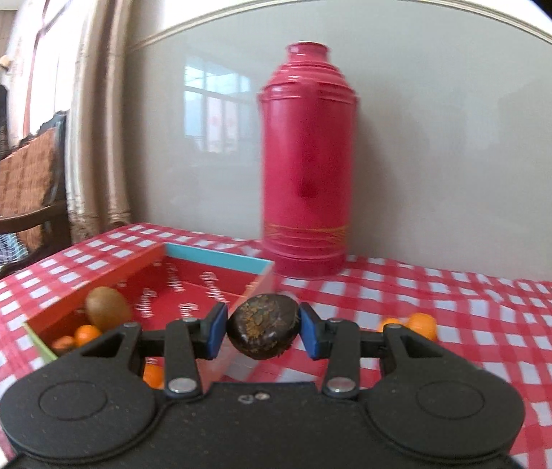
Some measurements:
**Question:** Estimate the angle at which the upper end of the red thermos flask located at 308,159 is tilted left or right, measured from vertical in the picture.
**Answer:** 2° right

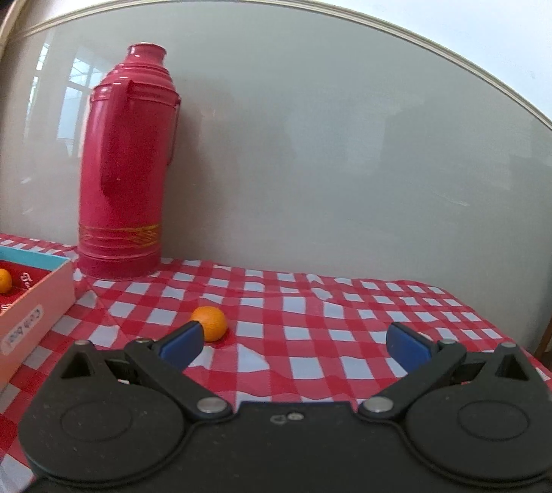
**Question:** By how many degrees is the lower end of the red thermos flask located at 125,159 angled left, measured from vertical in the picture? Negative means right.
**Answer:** 6

